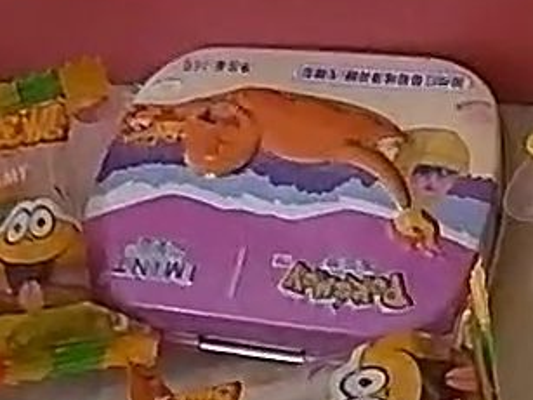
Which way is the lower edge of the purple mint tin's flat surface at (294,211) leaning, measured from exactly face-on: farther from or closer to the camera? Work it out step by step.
Normal (right, down, forward): x=-0.23, y=-0.57, z=-0.79
Result: closer
